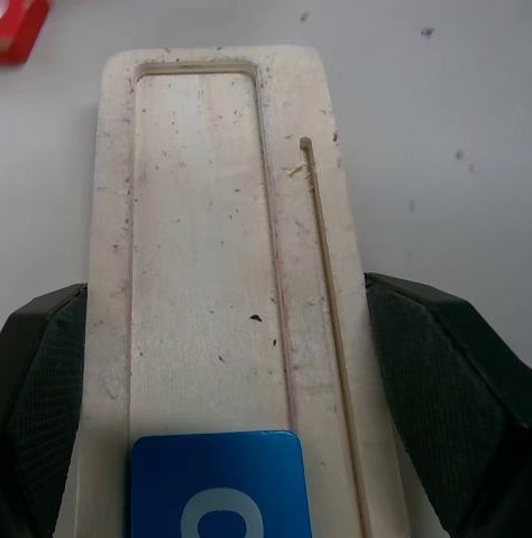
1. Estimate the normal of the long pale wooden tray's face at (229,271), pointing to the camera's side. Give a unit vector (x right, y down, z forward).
x=0.12, y=-0.36, z=-0.92
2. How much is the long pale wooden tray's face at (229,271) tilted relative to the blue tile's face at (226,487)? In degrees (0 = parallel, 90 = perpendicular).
3 degrees
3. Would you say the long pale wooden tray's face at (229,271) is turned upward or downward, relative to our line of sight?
upward
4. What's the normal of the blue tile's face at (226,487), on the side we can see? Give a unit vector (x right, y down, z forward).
x=0.15, y=-0.40, z=-0.90
